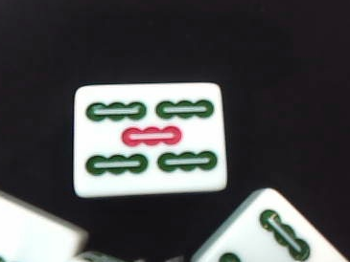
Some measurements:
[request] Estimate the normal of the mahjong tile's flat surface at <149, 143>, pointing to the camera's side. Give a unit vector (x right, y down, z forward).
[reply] [0.03, -0.19, -0.98]
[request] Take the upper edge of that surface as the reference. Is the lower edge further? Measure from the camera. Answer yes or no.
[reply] no
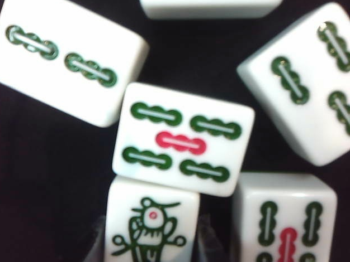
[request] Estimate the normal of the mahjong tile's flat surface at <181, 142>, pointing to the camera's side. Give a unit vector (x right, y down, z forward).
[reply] [-0.02, 0.20, -0.98]
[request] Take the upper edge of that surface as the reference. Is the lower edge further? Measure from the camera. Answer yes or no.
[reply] yes
